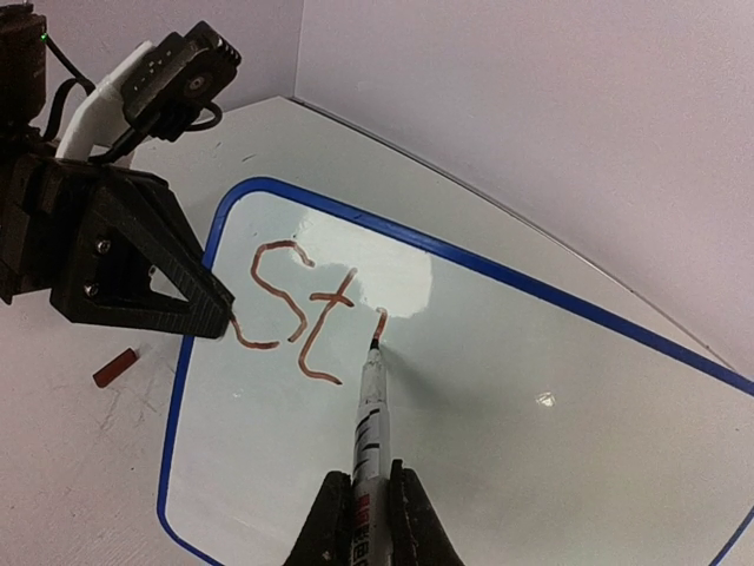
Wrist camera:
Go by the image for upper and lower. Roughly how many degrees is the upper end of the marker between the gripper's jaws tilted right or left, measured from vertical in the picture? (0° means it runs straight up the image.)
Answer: 2 deg right
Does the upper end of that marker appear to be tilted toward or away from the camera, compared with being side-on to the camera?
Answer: away
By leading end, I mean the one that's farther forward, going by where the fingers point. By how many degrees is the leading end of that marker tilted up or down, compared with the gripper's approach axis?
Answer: 6 deg down
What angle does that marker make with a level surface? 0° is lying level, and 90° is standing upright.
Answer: 24 deg
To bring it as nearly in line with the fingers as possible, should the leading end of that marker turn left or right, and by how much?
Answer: turn it 2 deg left
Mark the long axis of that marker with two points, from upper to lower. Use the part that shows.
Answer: 375,338 and 368,565
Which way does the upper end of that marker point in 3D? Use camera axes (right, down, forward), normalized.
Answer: x=0.01, y=-0.35, z=0.94
